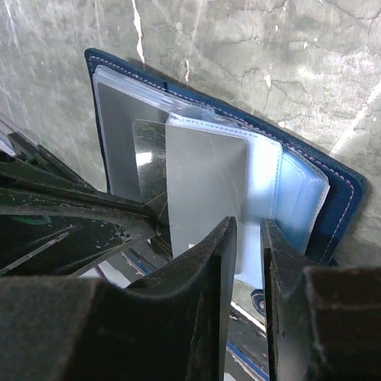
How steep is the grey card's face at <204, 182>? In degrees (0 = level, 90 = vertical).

17°.

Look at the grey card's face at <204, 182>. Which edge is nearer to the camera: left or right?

The right edge.

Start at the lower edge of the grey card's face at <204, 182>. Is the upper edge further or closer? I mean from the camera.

Closer.

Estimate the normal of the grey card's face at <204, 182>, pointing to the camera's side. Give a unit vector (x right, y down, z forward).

x=-0.53, y=0.52, z=-0.67

